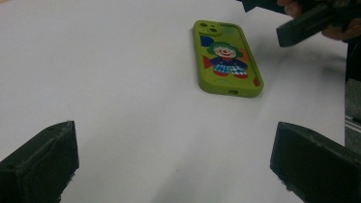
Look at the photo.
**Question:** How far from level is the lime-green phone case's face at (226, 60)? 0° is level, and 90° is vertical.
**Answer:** 0 degrees

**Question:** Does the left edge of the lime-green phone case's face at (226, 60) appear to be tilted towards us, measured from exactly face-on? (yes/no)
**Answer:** yes

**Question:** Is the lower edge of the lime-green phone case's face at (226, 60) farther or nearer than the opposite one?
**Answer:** nearer

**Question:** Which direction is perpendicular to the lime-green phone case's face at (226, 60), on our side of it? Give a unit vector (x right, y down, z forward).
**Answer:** (0.18, -0.67, -0.72)

